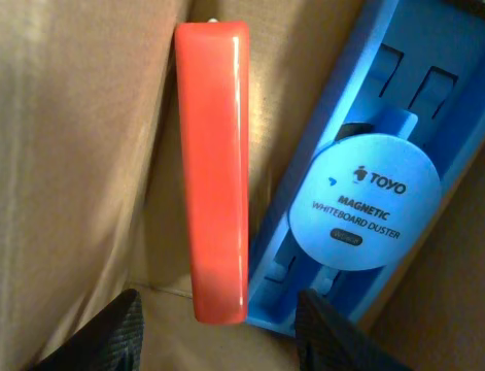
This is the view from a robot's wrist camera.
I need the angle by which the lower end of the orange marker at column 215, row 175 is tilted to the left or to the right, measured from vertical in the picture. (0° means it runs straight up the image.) to the right by 2°
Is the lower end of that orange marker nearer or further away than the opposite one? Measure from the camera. further away
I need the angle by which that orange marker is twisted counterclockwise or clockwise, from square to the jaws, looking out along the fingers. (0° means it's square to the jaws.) counterclockwise by 3°
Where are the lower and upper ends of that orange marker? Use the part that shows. column 221, row 323 and column 209, row 23
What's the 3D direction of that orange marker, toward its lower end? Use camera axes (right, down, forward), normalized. (0.02, 0.95, 0.31)
